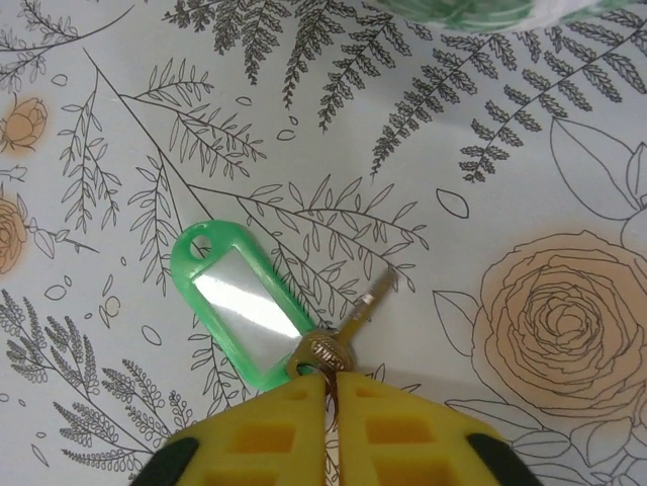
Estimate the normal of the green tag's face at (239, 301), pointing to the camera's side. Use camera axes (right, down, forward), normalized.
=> (-0.31, -0.07, -0.95)
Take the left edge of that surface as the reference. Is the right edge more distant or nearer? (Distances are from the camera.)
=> nearer
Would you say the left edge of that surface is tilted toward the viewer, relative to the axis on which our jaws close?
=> no
